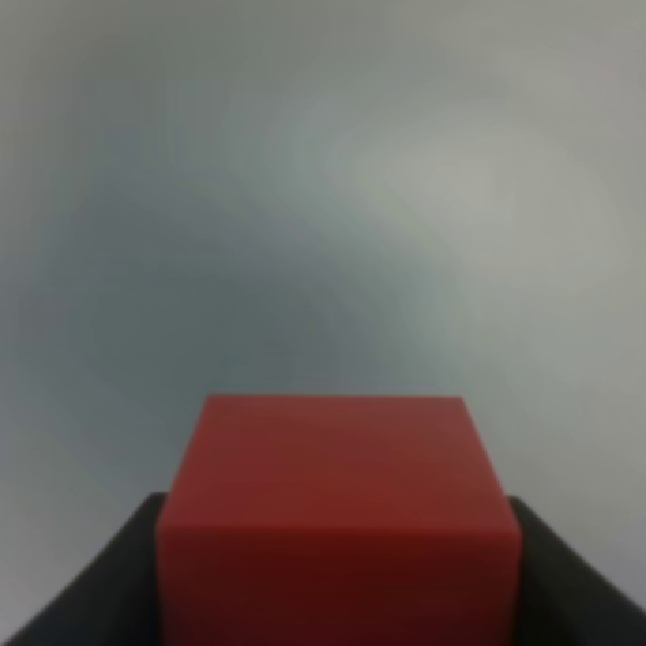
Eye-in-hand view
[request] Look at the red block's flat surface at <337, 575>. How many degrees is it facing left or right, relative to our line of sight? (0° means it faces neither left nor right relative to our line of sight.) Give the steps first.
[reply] Normal (right, down, forward): (0.04, 0.25, -0.97)
Result: right by 3°
